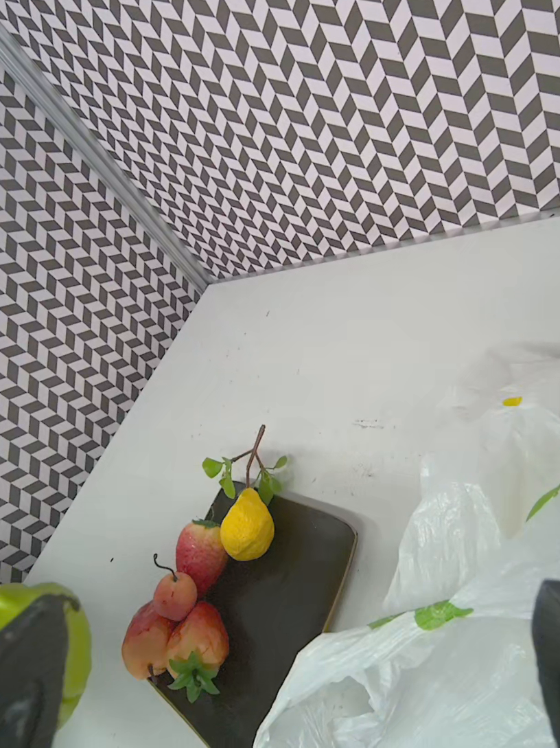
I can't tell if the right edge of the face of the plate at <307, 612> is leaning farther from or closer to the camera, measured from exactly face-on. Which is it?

closer to the camera

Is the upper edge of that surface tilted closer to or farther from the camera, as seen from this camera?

farther from the camera

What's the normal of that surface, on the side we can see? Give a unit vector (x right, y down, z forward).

[-0.51, -0.59, -0.63]

